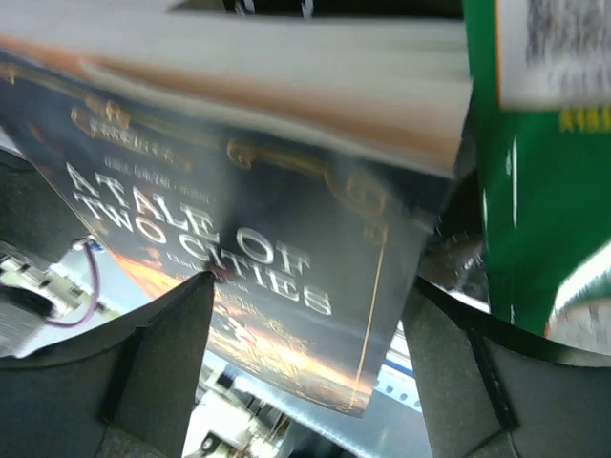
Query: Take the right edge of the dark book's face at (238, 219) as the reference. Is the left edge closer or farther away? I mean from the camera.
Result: farther away
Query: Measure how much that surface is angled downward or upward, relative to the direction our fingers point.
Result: down by 2 degrees
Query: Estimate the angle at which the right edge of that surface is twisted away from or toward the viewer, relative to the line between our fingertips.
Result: toward by 24 degrees
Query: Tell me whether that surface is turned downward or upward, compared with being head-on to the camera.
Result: down
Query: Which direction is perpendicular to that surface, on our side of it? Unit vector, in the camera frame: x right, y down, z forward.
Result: x=-0.41, y=0.72, z=-0.57
